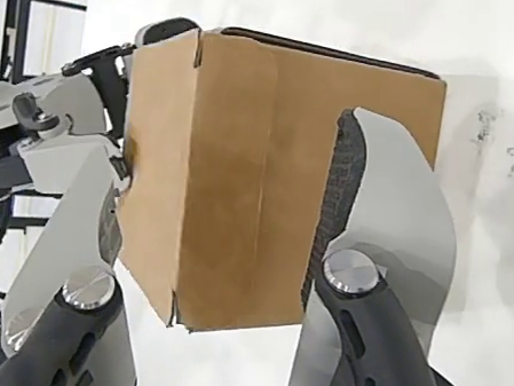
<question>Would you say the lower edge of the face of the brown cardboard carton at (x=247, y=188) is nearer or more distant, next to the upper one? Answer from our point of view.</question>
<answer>more distant</answer>
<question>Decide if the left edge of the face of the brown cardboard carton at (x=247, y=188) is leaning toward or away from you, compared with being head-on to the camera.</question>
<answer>toward me</answer>
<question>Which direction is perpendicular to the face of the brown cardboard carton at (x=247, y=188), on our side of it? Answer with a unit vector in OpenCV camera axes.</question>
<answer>x=0.29, y=0.25, z=-0.92</answer>
